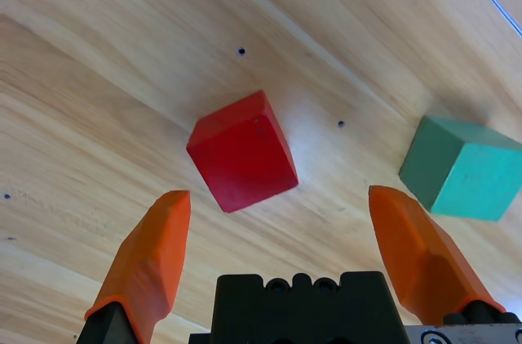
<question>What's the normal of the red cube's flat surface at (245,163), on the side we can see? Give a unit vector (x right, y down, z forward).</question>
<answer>(0.02, 0.45, -0.89)</answer>
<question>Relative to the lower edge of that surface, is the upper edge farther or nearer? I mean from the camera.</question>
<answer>Nearer</answer>
